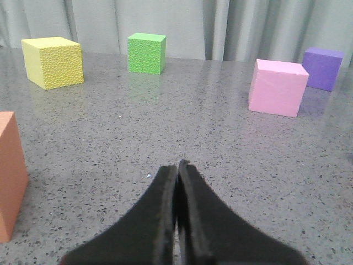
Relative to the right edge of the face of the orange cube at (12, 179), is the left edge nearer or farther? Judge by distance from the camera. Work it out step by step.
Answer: Normal (right, down, forward): [0.96, -0.07, 0.27]
Result: nearer
